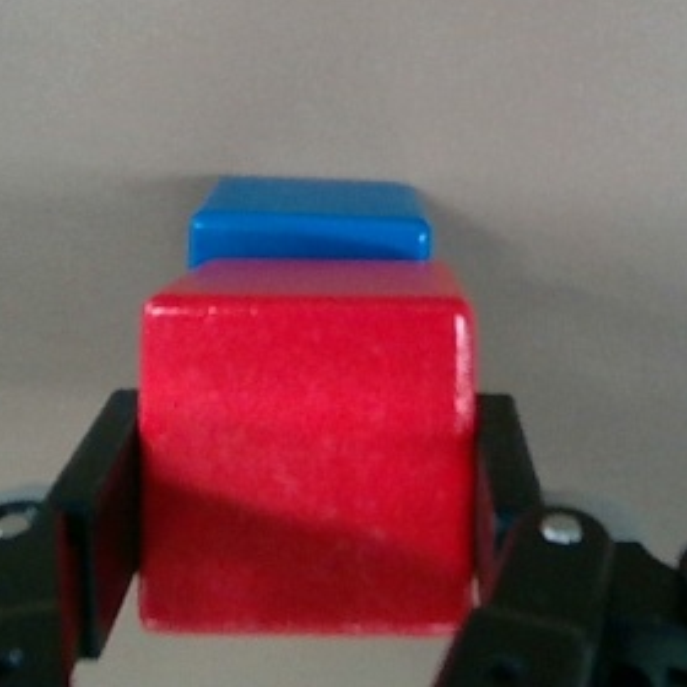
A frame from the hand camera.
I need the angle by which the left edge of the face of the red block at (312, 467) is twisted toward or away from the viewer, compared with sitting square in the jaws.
1 deg away from the viewer
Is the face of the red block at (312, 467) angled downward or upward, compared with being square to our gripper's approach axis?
Upward
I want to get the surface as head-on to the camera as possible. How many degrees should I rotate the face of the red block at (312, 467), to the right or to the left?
Turn it 4 deg to the right
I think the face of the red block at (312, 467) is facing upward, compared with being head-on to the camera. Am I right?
No
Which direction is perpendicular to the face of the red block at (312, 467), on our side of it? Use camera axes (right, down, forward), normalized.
x=-0.04, y=0.16, z=-0.99
